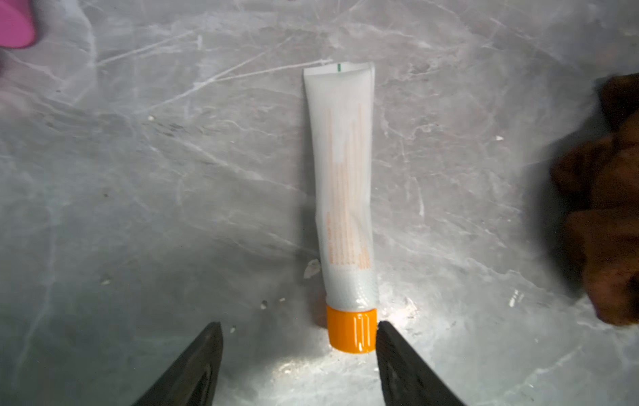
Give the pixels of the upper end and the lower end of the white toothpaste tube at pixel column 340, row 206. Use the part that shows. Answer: column 323, row 64 and column 357, row 353
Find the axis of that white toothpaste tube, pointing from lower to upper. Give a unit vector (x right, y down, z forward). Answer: (-0.10, -0.96, 0.25)
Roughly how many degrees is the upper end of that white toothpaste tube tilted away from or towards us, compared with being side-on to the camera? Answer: away by 17 deg
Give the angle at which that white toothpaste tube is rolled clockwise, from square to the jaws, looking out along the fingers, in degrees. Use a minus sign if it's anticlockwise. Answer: -6
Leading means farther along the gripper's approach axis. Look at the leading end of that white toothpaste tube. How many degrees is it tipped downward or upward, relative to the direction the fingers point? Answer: up by 49 deg
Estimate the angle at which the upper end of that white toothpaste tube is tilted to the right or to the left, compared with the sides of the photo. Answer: left by 7 deg
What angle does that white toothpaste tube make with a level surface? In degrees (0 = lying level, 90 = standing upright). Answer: 6 deg
